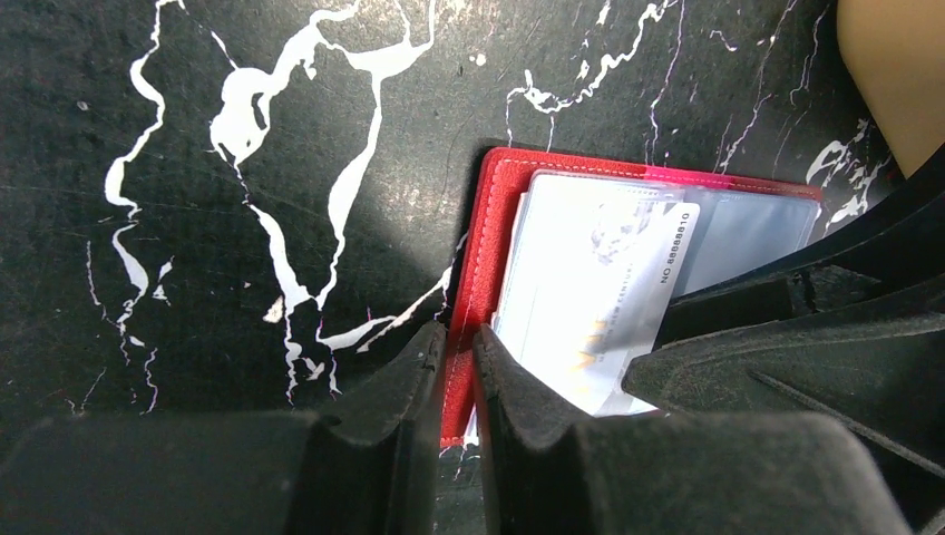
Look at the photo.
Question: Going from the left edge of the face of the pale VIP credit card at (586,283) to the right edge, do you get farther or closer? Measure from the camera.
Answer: Farther

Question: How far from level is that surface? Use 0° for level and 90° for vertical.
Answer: 3 degrees

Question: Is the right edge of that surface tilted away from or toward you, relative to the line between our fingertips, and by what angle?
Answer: 21 degrees away from me

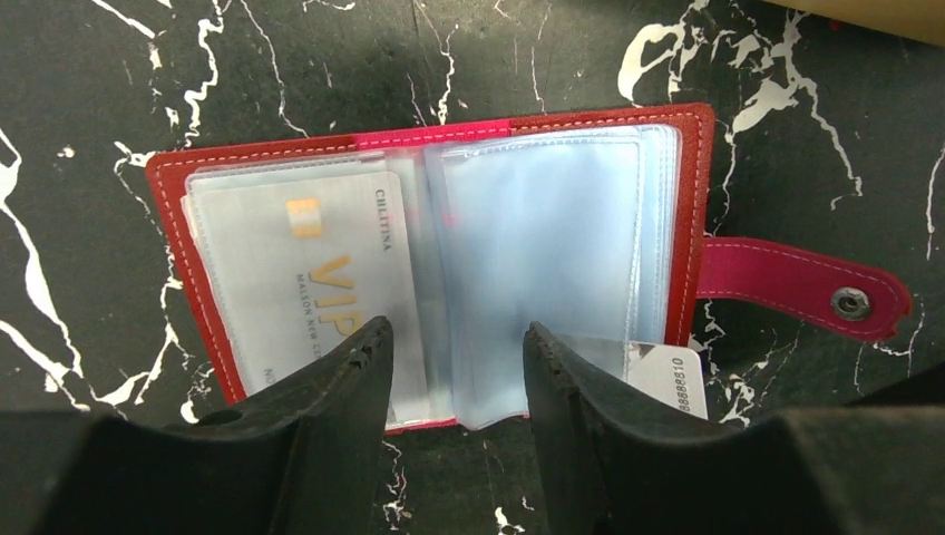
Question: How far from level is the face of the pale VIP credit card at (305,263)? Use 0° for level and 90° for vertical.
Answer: 2 degrees

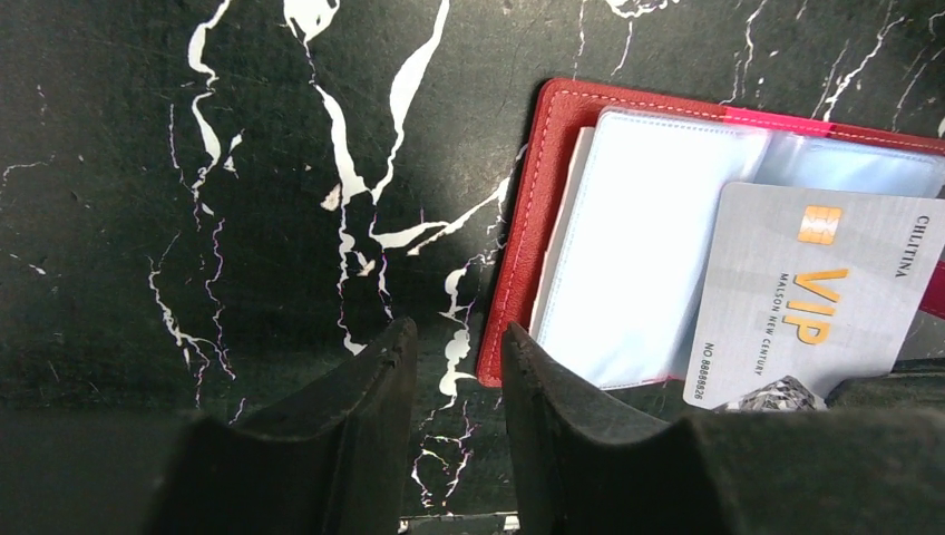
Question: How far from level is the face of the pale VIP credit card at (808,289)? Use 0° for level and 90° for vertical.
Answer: 45 degrees

